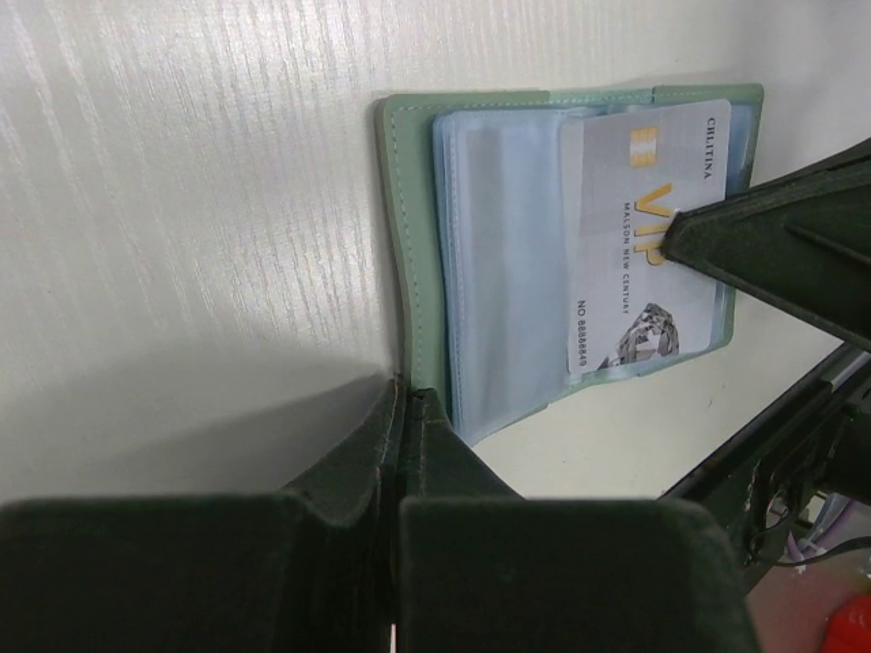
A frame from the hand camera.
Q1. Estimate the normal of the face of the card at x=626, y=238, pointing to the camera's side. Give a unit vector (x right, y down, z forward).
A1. (0.44, 0.28, -0.85)

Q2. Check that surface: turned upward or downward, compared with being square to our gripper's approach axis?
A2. Up.

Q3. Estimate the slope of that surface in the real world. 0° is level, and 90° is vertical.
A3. 9°.

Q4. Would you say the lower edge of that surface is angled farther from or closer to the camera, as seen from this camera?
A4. Farther.

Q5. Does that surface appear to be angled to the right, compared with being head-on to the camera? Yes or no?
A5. Yes.

